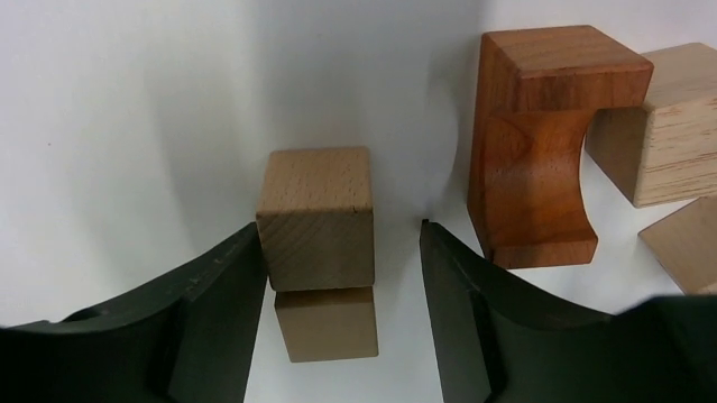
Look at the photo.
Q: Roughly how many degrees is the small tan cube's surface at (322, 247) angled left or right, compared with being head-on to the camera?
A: 0 degrees.
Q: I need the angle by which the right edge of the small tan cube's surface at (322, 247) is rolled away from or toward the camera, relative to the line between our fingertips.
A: Away from the camera by 4 degrees.
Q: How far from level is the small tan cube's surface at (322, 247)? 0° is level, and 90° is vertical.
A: 2 degrees.
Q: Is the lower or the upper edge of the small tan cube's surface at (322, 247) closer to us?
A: The upper edge.
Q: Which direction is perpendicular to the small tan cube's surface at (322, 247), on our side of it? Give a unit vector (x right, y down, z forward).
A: x=0.06, y=0.62, z=-0.78
